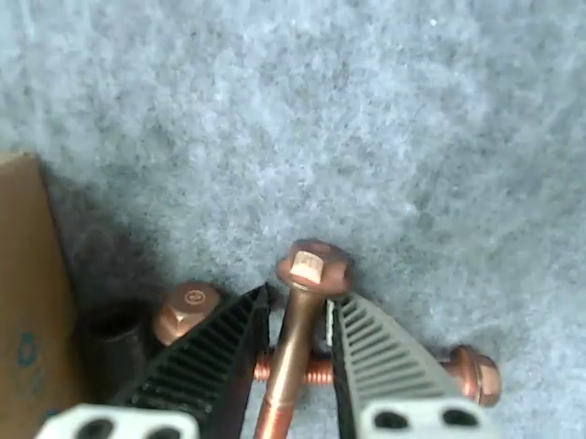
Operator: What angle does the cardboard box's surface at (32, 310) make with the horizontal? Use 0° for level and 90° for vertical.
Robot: 89°.
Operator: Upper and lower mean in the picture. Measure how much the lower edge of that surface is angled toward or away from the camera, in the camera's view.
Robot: 3° toward the camera.
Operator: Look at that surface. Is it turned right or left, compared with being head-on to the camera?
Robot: Right.
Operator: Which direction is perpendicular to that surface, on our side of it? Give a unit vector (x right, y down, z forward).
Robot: x=1.00, y=-0.07, z=0.04
